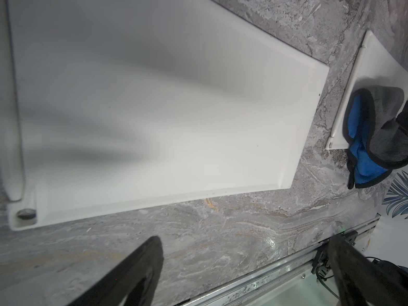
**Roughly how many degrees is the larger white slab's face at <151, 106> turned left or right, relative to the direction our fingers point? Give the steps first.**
Normal (right, down, forward): [0.34, 0.37, -0.86]
Fingers: [0.22, -0.46, 0.86]
Result: 33 degrees right.

